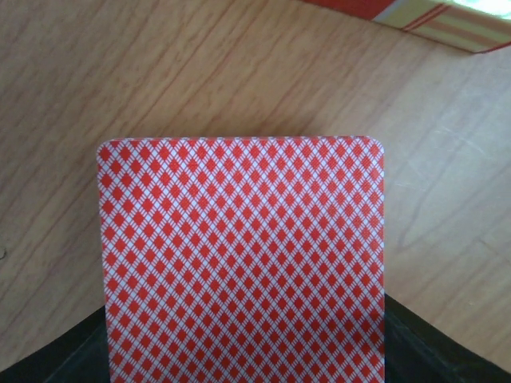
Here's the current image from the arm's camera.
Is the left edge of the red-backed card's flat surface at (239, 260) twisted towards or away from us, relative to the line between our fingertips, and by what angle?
towards by 8°

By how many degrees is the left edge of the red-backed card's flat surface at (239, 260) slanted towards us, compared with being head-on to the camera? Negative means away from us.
5

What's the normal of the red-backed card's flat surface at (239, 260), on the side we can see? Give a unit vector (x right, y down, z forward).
[0.14, 0.04, -0.99]

